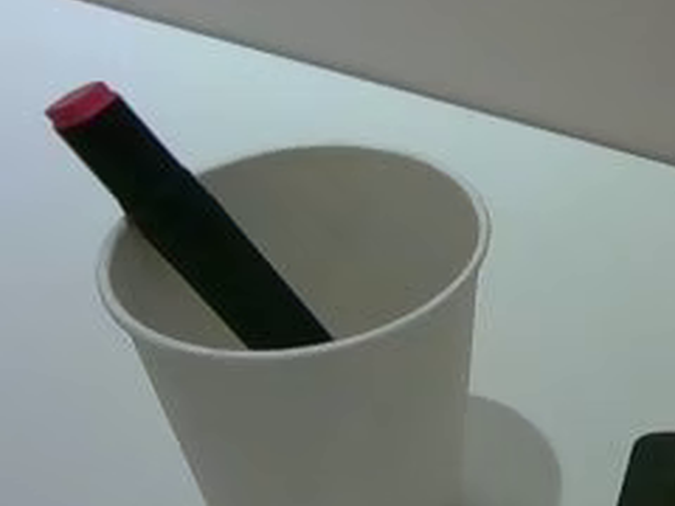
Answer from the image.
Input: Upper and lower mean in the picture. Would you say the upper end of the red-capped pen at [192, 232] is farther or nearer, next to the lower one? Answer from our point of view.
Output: Nearer.
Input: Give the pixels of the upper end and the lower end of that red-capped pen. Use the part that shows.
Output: [71, 93] and [303, 361]
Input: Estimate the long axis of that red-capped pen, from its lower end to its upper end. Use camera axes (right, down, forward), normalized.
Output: x=-0.56, y=-0.76, z=-0.32
